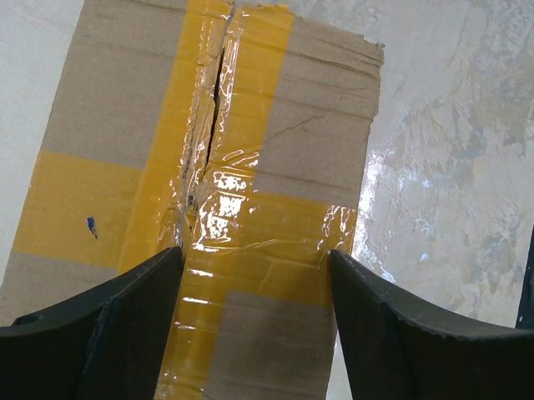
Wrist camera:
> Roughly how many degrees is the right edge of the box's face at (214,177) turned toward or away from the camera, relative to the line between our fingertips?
1° away
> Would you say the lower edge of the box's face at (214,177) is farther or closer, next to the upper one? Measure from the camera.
closer
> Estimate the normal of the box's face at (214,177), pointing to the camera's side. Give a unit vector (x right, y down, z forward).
[0.03, -0.11, -0.99]
